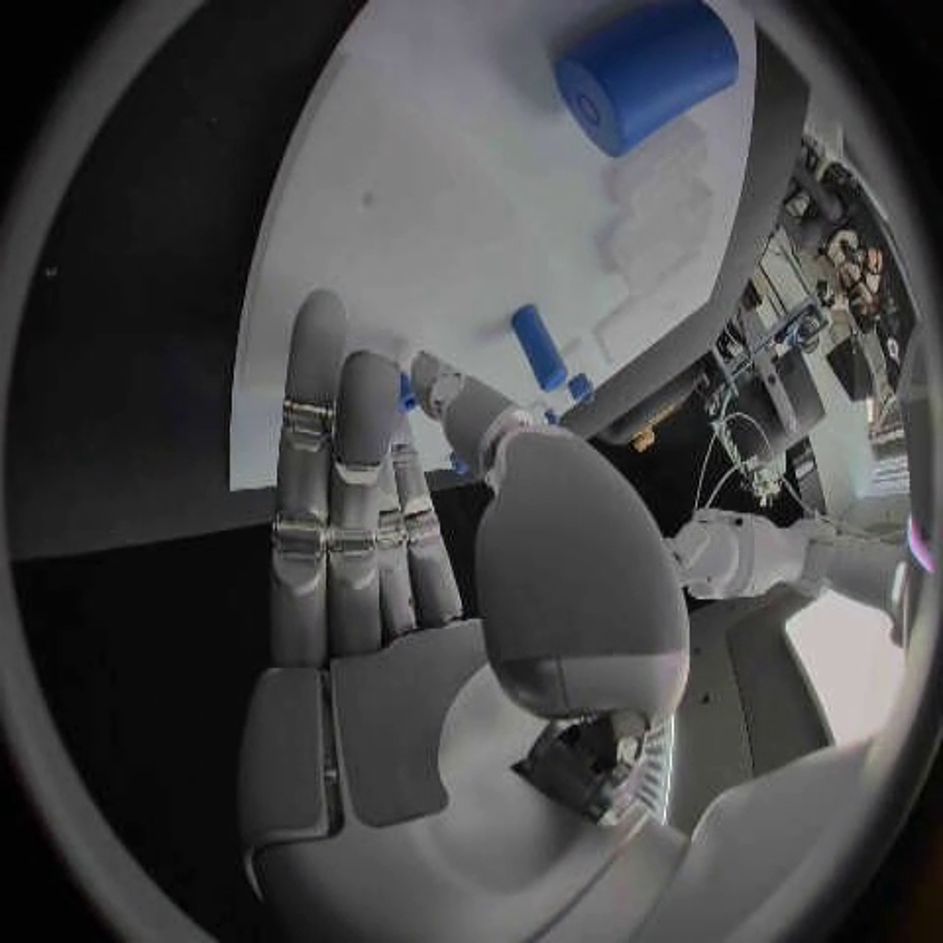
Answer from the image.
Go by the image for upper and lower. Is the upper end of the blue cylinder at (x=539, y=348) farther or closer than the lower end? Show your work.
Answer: Ends: upper (x=521, y=309); lower (x=557, y=387)
Axis, lower to upper (right, down, forward): (-0.35, -0.91, 0.23)
Result: farther
